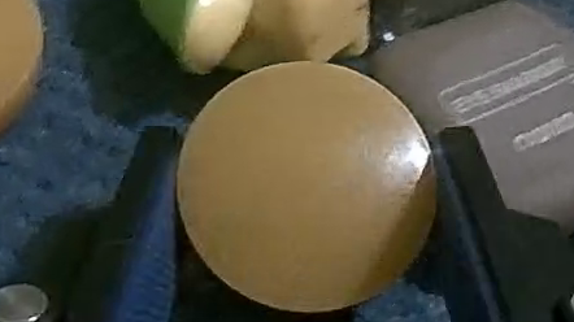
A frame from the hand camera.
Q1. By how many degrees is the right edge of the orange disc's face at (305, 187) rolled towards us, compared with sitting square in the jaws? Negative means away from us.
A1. -7

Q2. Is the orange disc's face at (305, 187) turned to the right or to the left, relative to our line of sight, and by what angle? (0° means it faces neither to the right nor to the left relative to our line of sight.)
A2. right by 8 degrees

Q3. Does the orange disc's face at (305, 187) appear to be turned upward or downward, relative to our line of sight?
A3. up

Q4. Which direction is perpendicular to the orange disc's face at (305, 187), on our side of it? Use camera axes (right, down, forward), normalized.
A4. (0.11, -0.32, -0.94)

